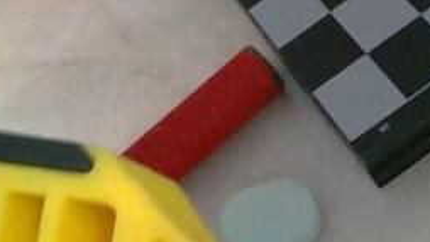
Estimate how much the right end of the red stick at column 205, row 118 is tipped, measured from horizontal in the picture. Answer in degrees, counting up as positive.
38
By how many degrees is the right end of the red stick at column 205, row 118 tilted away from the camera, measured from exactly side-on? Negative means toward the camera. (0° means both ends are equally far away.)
-2
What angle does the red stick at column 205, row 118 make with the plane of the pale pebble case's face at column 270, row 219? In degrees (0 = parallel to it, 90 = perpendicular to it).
2 degrees
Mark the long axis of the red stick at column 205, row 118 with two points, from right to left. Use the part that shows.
column 272, row 66 and column 137, row 171
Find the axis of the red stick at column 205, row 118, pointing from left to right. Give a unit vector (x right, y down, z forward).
[0.79, -0.62, -0.02]
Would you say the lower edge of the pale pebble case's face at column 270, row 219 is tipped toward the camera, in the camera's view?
Yep
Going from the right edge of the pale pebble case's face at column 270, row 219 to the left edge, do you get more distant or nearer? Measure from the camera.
More distant
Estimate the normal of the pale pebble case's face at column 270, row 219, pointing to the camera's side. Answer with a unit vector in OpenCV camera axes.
[-0.36, -0.38, -0.85]
